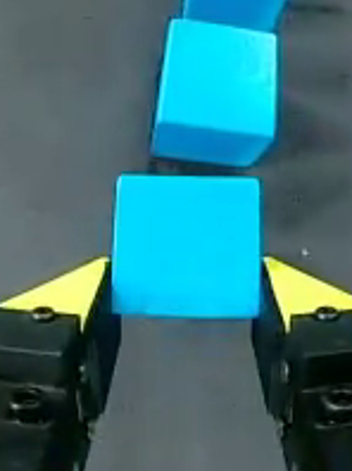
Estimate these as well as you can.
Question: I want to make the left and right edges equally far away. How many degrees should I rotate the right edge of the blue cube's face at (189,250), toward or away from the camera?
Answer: turn it toward the camera by 2°

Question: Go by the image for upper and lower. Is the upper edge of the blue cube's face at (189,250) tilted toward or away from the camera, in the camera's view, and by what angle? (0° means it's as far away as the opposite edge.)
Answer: away from the camera by 5°

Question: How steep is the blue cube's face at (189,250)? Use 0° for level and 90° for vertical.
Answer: 3°

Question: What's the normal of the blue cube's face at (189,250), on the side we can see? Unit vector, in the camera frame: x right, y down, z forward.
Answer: (0.02, -0.11, -0.99)

